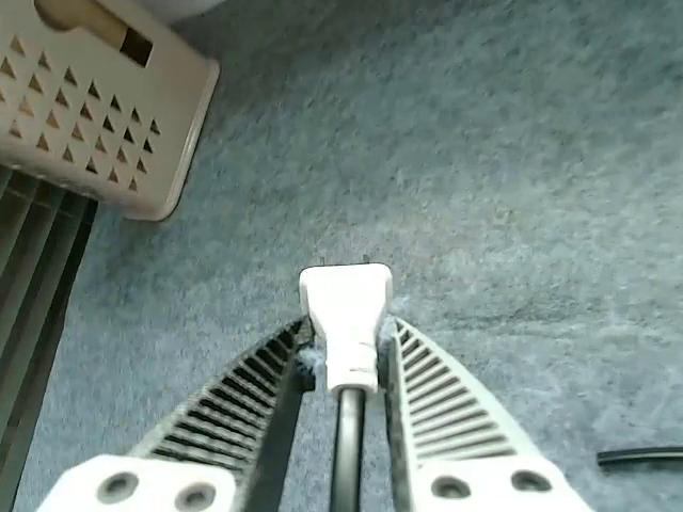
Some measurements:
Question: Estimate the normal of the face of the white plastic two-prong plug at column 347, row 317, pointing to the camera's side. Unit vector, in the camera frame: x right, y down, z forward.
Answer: [-0.10, -0.64, -0.76]

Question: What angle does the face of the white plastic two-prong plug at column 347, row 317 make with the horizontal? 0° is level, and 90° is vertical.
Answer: 31°

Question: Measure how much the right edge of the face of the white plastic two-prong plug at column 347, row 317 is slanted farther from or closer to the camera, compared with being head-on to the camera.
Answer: 6° closer

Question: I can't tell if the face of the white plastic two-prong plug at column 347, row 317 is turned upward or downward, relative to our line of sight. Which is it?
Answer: up

